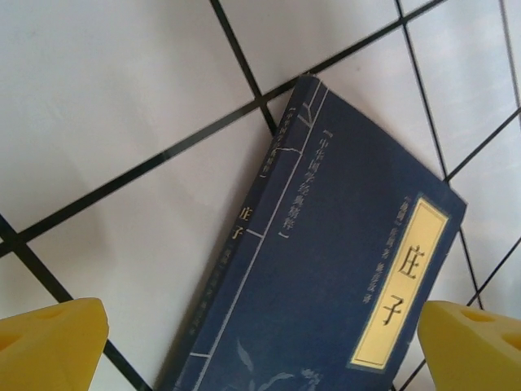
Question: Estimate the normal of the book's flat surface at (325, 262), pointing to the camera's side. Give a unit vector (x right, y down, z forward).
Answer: x=0.47, y=0.11, z=-0.87

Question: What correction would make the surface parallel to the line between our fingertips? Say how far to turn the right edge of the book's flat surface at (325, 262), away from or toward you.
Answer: turn it toward me by 28°

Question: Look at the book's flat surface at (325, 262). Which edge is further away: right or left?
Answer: right

